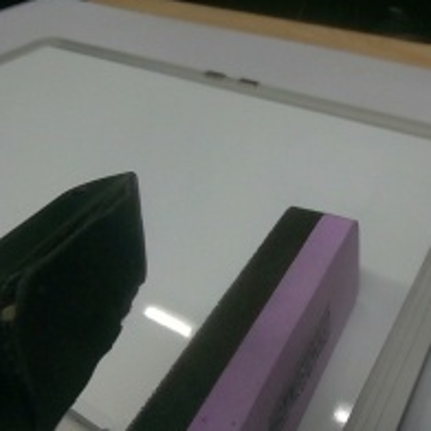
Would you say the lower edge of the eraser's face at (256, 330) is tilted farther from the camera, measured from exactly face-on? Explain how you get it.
Normal (right, down, forward): [-0.19, -0.74, -0.64]
Result: Nope

